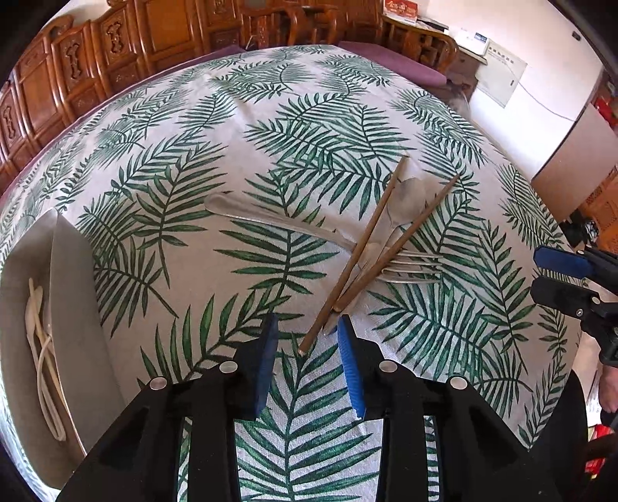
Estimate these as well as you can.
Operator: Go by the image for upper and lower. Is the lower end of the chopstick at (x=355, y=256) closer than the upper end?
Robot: yes
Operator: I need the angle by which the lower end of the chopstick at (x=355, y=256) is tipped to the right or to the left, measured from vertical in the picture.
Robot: to the left by 28°
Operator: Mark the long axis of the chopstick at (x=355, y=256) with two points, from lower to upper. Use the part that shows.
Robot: (x=300, y=354) and (x=405, y=155)
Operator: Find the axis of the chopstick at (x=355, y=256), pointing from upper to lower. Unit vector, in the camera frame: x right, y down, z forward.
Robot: x=-0.49, y=0.75, z=-0.44
